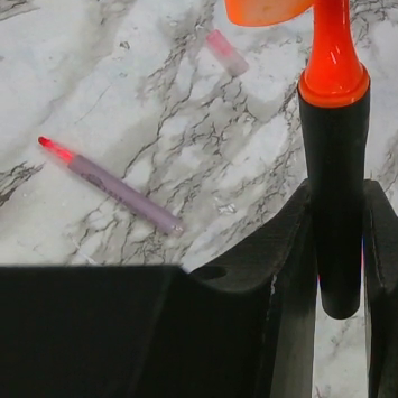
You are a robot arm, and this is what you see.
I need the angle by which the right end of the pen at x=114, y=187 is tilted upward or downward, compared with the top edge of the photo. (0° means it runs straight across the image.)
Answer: Downward by 33°.
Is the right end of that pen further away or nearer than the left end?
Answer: Nearer.
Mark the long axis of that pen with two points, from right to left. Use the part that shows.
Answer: x=182, y=232 and x=38, y=138
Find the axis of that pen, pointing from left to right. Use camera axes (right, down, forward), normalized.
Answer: [0.81, 0.57, -0.10]
